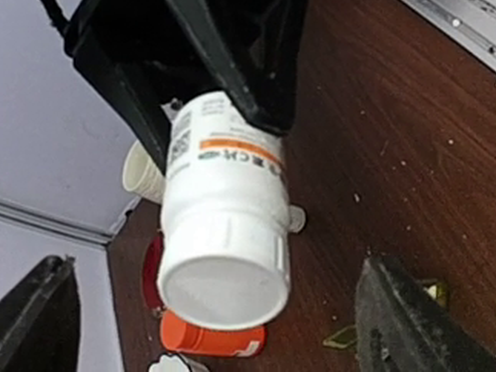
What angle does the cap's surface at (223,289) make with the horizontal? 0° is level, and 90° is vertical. 72°
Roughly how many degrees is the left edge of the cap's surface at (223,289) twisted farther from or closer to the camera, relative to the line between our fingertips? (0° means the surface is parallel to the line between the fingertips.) 4° farther
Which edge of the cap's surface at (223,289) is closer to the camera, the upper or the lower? Upper
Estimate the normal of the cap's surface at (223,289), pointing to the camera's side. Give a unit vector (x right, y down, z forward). x=-0.02, y=0.64, z=-0.77
